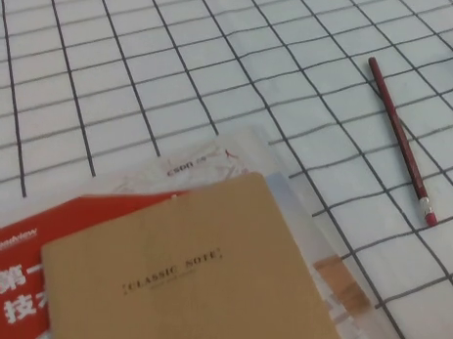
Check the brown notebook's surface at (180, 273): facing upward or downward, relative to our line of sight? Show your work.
Normal (right, down, forward): x=-0.15, y=-0.66, z=-0.74
Result: up
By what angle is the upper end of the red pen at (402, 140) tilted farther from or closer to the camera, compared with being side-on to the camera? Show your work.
Ends: upper (371, 57); lower (433, 225)
Axis, lower to upper (right, down, forward): x=-0.04, y=-0.73, z=0.68
Result: 43 degrees farther
